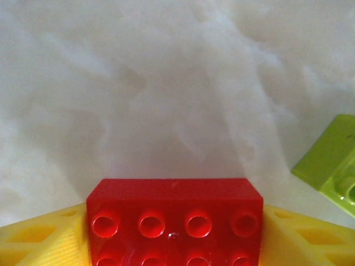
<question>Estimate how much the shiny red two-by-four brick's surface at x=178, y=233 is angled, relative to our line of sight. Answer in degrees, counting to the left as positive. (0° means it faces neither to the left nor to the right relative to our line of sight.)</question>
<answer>-2</answer>
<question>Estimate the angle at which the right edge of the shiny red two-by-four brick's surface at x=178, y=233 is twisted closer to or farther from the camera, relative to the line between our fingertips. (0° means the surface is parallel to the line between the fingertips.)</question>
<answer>1 degree farther</answer>
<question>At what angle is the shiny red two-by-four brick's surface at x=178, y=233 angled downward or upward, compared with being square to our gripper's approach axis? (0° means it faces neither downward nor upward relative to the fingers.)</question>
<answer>21 degrees up</answer>
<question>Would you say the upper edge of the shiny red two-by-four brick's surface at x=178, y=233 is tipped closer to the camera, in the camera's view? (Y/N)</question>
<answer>Y</answer>
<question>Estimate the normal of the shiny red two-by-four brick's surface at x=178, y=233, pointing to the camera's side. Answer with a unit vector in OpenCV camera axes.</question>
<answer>x=0.03, y=0.07, z=-1.00</answer>
